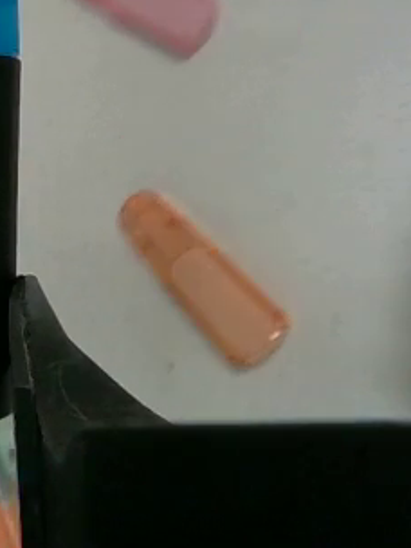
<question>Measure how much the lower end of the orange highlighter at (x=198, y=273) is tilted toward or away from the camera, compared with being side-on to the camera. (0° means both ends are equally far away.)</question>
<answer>toward by 20 degrees</answer>
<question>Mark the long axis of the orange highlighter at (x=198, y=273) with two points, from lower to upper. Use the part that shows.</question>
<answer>(x=269, y=354) and (x=131, y=196)</answer>
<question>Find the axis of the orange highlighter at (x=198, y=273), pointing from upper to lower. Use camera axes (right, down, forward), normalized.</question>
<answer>(0.61, 0.72, -0.33)</answer>
